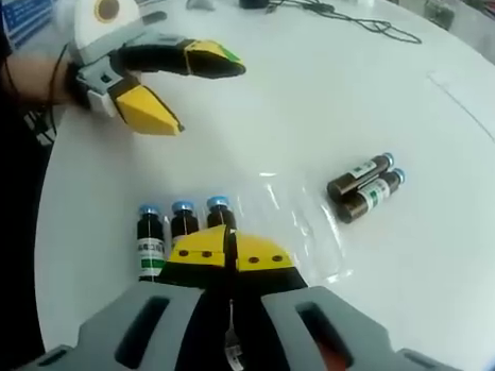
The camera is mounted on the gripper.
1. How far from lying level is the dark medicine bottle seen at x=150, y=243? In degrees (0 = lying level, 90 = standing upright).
6°
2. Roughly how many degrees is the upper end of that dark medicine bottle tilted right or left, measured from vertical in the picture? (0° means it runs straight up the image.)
1° left
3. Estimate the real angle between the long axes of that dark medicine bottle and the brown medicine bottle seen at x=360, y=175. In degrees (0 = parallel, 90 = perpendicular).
84°
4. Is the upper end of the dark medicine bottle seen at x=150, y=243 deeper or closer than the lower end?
deeper
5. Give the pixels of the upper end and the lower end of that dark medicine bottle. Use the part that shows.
x=150, y=205 and x=152, y=281
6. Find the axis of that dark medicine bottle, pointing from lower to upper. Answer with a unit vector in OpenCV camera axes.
x=-0.25, y=-0.78, z=0.58
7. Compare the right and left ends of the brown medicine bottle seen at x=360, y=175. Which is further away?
the right end
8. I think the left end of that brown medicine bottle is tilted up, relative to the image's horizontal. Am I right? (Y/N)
N
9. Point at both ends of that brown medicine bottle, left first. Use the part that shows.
x=327, y=192 and x=392, y=156
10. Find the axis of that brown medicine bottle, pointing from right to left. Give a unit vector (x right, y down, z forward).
x=-0.93, y=0.33, z=-0.14
